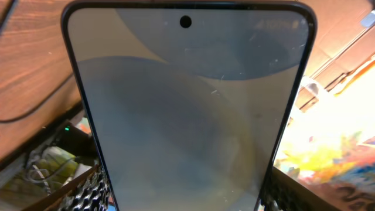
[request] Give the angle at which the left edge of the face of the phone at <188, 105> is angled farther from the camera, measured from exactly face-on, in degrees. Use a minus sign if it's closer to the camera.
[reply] 3
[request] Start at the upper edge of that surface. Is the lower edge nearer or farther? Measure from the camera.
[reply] Farther
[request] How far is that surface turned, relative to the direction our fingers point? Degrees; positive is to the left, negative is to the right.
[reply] 3
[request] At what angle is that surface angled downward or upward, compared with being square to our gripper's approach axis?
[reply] Down by 2°
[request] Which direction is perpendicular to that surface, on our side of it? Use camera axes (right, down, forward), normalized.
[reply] x=-0.05, y=0.47, z=-0.88
